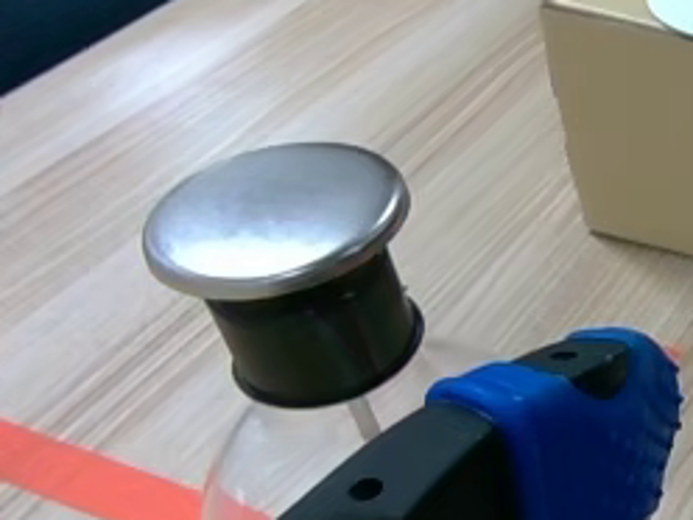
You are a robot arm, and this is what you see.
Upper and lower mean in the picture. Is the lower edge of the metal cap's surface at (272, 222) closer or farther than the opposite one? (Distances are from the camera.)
closer

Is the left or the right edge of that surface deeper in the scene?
the left edge

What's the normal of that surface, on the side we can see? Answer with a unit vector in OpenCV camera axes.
[-0.26, -0.76, -0.60]

